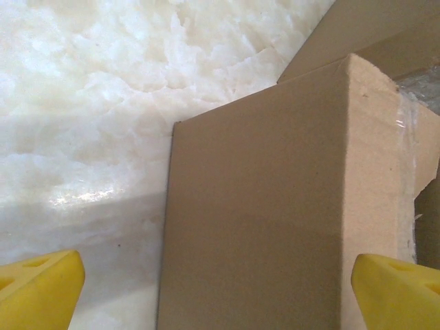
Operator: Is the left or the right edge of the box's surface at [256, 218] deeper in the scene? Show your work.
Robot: Normal (right, down, forward): [-0.82, -0.13, -0.56]
Result: left
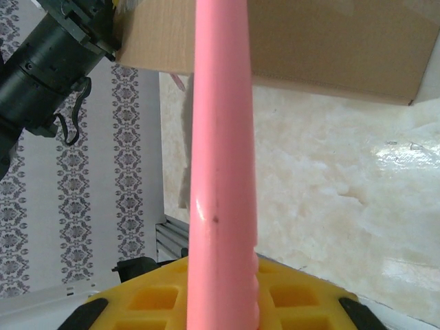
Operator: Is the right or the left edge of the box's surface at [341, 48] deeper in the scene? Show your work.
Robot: Normal (right, down, forward): [0.46, 0.34, -0.82]
Result: right
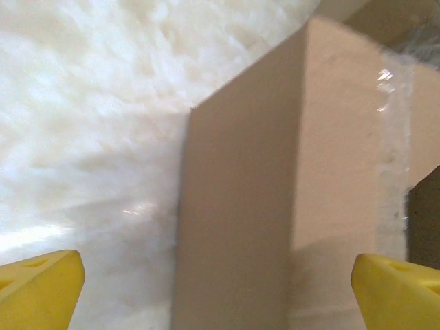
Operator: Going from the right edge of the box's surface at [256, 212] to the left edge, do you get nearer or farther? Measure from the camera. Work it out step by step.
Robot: Normal (right, down, forward): [-0.91, -0.08, -0.42]
Result: farther
